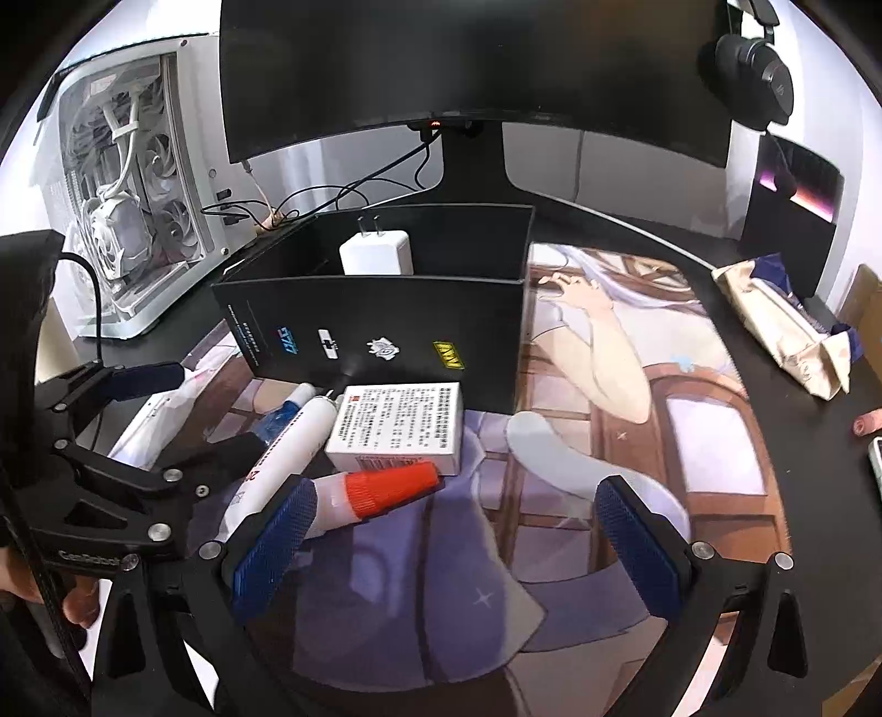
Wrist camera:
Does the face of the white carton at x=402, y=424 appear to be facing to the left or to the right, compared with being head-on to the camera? To the left.
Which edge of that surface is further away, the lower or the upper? The upper edge.
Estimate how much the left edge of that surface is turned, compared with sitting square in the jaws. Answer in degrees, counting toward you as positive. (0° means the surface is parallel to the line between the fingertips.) -5
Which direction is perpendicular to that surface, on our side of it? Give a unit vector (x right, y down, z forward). (-0.12, -0.76, -0.64)
